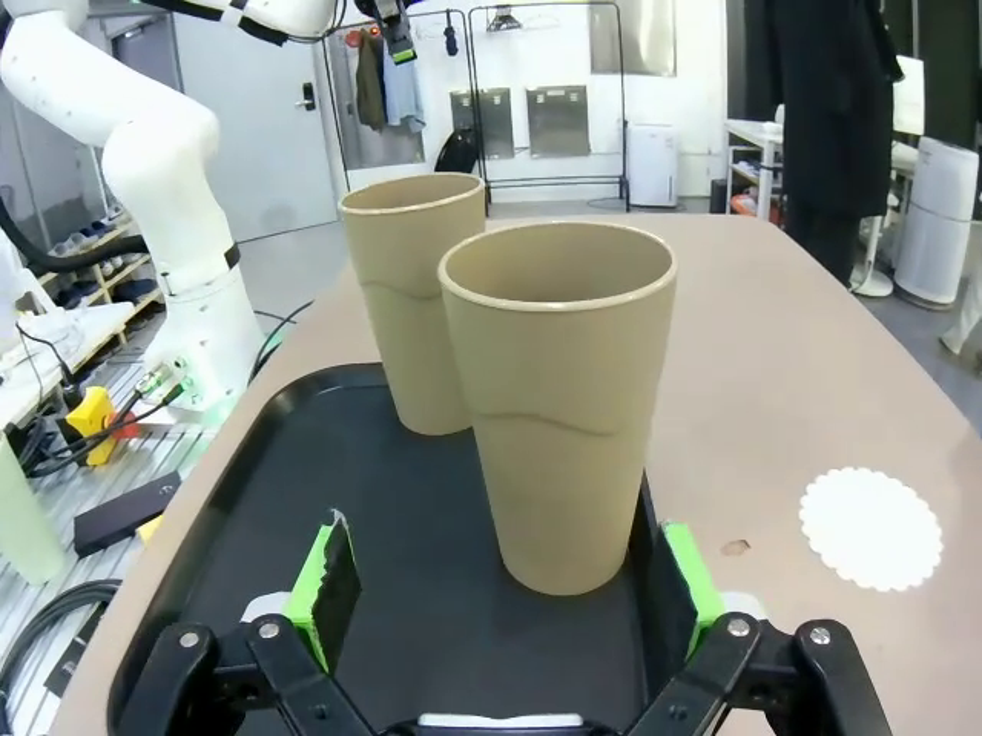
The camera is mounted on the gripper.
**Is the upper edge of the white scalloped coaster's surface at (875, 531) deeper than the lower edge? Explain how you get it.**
Normal (right, down, forward): x=-0.08, y=-0.85, z=-0.52
Result: yes

